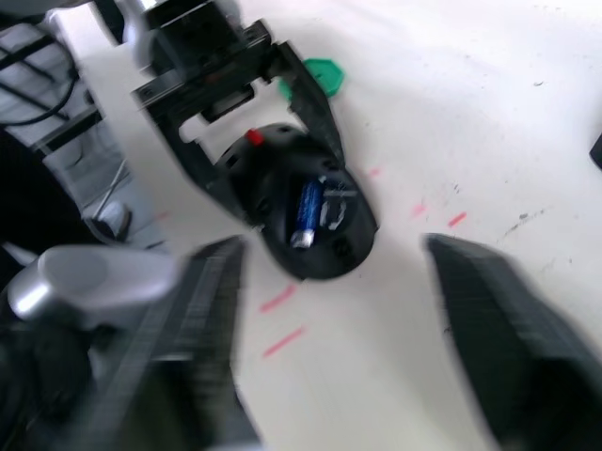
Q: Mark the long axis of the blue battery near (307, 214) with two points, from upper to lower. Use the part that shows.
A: (313, 180) and (301, 249)
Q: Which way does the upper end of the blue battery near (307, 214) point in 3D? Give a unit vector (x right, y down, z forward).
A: (0.18, -0.93, 0.31)
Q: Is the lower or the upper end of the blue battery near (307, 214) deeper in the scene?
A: Upper.
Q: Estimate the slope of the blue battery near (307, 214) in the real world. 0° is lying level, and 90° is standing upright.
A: 11°.
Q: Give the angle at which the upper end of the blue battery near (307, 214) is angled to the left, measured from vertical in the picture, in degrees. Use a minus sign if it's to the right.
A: -10
